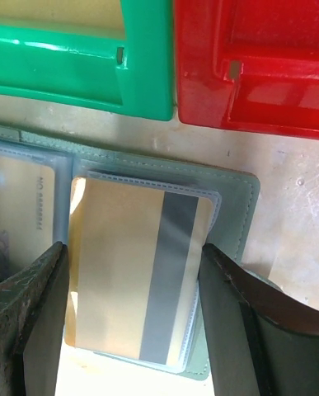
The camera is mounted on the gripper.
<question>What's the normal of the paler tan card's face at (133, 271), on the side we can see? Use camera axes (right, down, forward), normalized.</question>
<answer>x=-0.09, y=0.39, z=-0.92</answer>
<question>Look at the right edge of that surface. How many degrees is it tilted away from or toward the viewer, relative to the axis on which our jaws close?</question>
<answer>7° toward.</answer>
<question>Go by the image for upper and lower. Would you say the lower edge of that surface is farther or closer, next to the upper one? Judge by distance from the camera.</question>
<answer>Farther.</answer>
